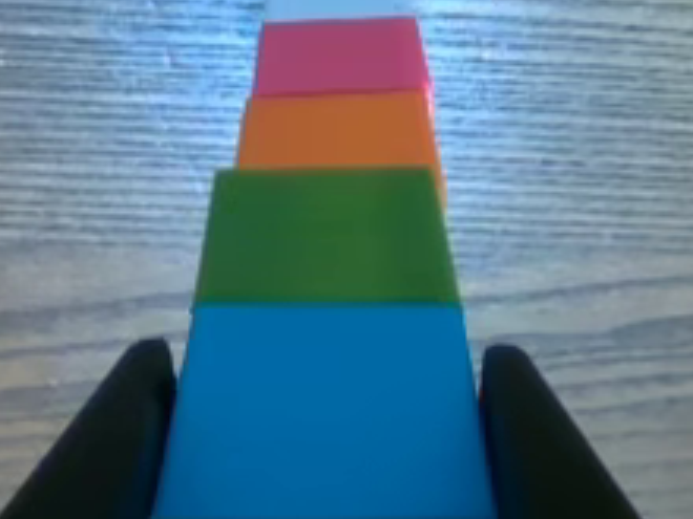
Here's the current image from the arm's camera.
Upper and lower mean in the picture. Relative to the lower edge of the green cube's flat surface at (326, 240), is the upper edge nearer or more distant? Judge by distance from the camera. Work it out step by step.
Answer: Normal (right, down, forward): x=-0.01, y=-0.81, z=-0.59
Result: More distant
